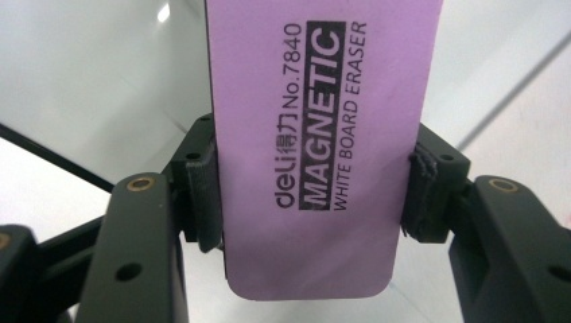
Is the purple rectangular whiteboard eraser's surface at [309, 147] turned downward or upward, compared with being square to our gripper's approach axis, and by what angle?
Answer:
2° downward
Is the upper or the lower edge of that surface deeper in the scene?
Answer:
the lower edge
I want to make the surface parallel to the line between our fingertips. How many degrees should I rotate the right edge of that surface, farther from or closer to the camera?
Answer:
turn it 1° closer to the camera
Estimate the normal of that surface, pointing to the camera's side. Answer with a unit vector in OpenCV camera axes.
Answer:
(0.01, 0.33, -0.94)
